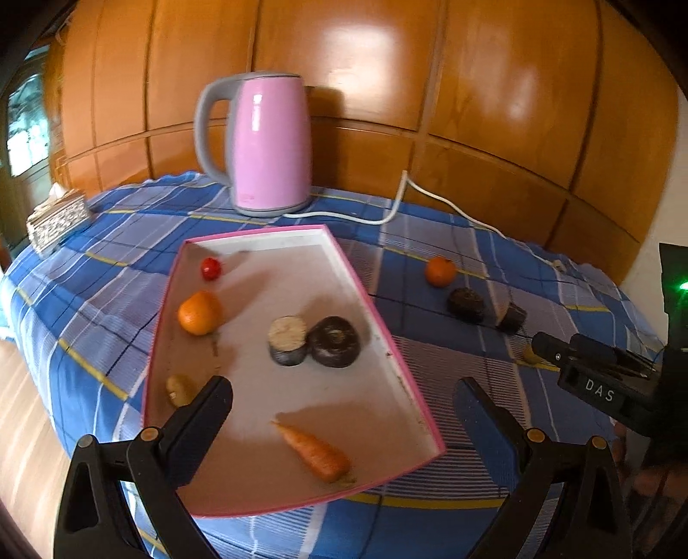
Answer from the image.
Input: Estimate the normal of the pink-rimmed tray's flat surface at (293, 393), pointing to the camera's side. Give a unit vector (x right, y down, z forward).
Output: (0.11, -0.79, -0.60)
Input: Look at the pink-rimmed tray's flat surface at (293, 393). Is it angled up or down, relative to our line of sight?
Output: up
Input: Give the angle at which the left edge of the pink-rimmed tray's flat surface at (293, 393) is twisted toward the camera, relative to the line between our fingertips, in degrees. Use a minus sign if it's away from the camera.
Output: 5
